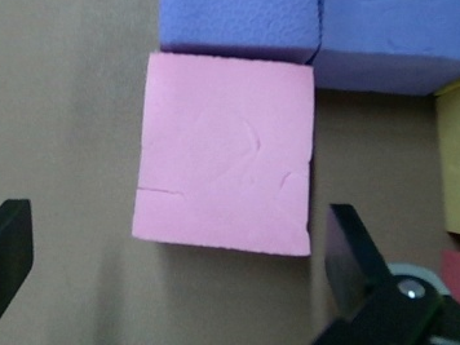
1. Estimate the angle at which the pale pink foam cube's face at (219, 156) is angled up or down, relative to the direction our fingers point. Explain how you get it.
Normal (right, down, forward): x=0.05, y=-0.05, z=-1.00
Fingers: x=-0.03, y=-0.34, z=0.94
Result: 23° up
